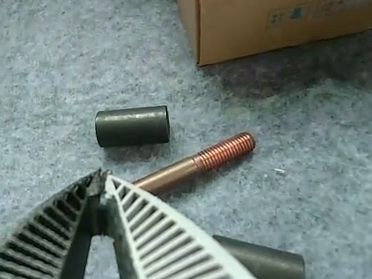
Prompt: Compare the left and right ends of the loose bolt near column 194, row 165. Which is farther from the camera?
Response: Right

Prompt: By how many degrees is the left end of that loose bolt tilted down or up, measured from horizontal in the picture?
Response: Down by 23°

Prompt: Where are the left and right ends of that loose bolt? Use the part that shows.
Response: column 136, row 190 and column 254, row 139

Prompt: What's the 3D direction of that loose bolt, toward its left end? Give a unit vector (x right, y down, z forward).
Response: x=-0.89, y=0.38, z=-0.26

